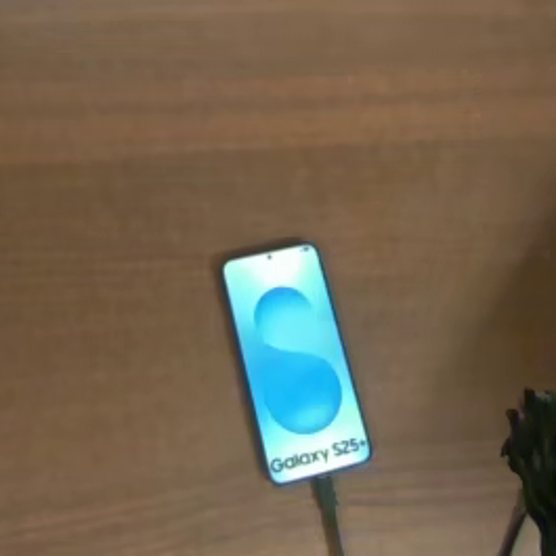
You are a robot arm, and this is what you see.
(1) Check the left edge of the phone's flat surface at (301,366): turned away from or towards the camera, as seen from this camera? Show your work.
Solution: Normal (right, down, forward): [0.20, -0.16, -0.97]
Result: Towards the camera
